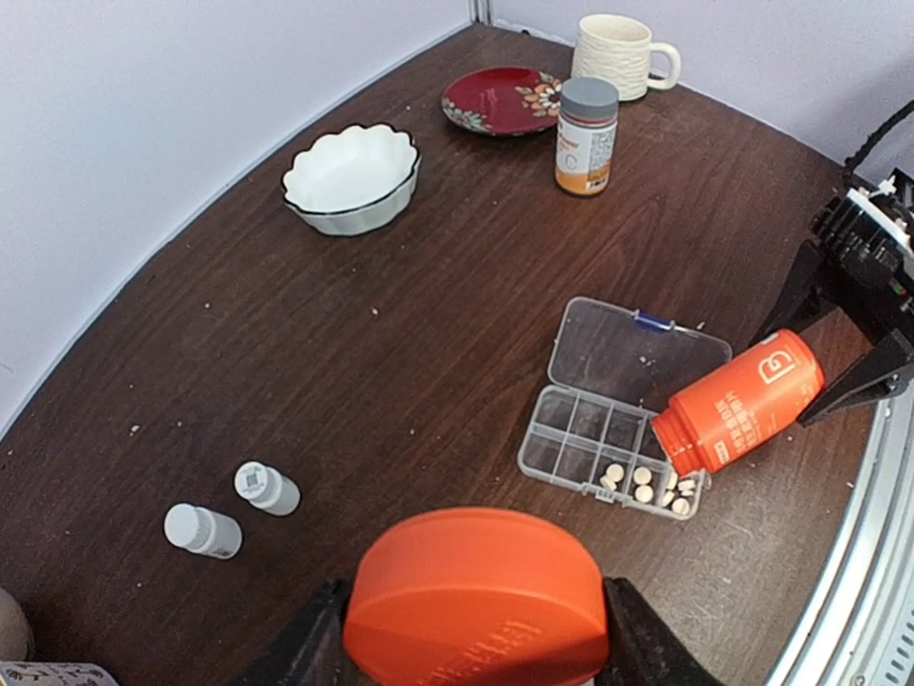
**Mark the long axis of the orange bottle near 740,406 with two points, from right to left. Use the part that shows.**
814,358 and 664,450

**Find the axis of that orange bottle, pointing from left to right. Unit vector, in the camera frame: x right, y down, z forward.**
x=0.83, y=-0.50, z=-0.25

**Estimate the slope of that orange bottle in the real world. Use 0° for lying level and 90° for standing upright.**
22 degrees

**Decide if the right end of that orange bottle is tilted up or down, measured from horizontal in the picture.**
up

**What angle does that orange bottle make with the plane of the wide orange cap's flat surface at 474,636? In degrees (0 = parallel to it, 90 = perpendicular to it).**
1 degree

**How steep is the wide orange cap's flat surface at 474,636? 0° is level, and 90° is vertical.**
48 degrees

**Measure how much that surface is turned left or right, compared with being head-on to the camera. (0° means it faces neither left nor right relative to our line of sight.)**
4 degrees left

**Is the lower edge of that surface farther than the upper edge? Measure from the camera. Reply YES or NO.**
YES

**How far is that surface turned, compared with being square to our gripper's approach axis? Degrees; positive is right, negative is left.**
-2

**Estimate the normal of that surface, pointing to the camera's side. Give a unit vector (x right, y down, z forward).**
x=-0.08, y=0.31, z=-0.95

